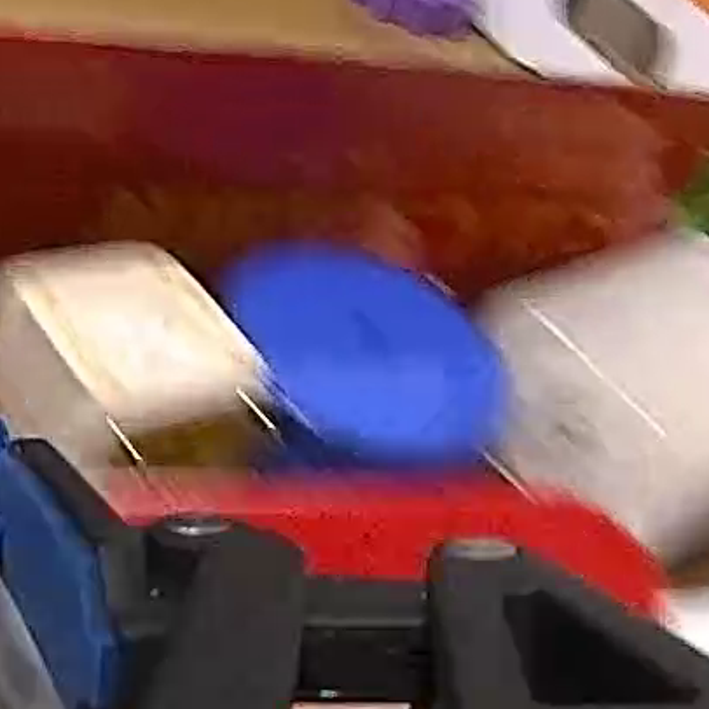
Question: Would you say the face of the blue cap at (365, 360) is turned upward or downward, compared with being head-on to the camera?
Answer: Up.

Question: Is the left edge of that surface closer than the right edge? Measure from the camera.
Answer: Yes.

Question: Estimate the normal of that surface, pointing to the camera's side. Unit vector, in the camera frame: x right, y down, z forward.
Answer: x=0.34, y=-0.74, z=-0.58

